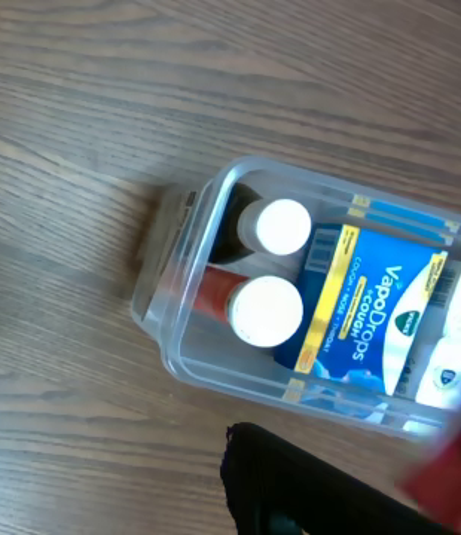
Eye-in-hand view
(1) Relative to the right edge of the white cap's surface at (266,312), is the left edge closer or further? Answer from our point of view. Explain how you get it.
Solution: Normal (right, down, forward): [0.47, 0.05, -0.88]
Result: closer
